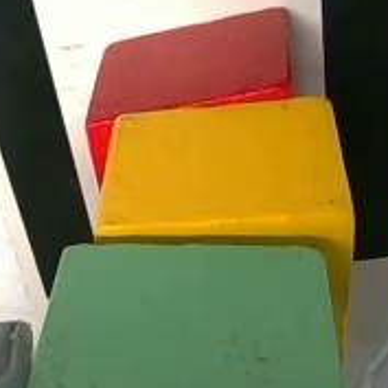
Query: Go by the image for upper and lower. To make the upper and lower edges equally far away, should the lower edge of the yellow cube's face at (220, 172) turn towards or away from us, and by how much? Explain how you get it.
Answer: Normal (right, down, forward): [-0.07, -0.84, -0.54]
Result: turn it 59 degrees away from us
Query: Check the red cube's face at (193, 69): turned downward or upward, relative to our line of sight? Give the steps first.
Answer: Normal (right, down, forward): [-0.15, -0.85, -0.51]
Result: upward
